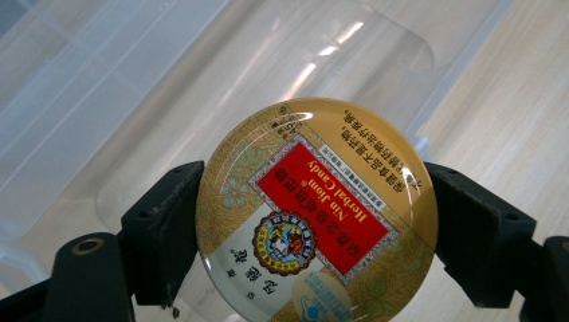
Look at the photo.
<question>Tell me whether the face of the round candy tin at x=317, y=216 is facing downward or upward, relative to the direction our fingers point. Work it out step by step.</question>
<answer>Normal (right, down, forward): x=-0.04, y=-0.07, z=-1.00
Fingers: x=0.00, y=-0.30, z=0.95
Result: up</answer>
